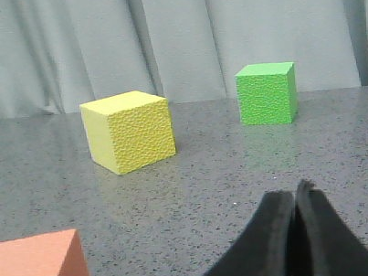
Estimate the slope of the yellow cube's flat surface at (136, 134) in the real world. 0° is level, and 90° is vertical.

90°

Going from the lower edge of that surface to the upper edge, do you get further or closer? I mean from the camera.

closer

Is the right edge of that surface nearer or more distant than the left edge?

more distant

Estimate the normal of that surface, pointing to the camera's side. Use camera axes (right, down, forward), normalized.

[0.52, 0.19, -0.83]

